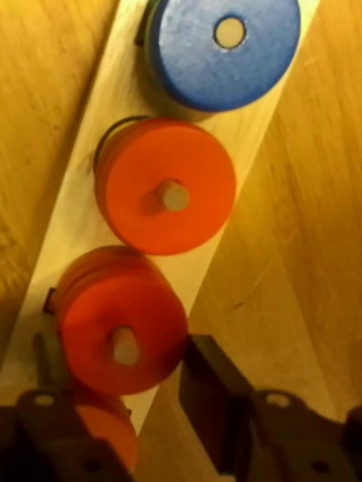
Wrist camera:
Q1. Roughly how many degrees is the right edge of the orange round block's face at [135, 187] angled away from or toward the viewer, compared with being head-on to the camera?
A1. Away by 6°

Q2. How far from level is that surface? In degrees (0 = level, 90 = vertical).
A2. 4°

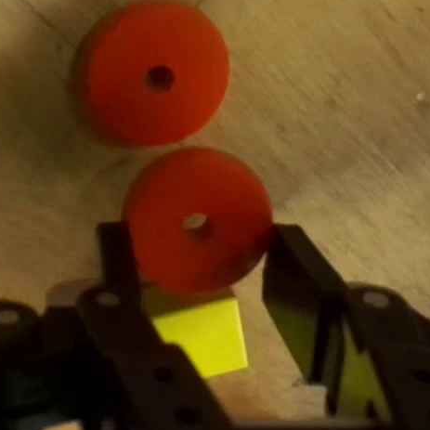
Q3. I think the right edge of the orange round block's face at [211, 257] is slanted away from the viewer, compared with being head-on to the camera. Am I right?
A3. Yep

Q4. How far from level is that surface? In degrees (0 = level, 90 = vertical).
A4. 14°

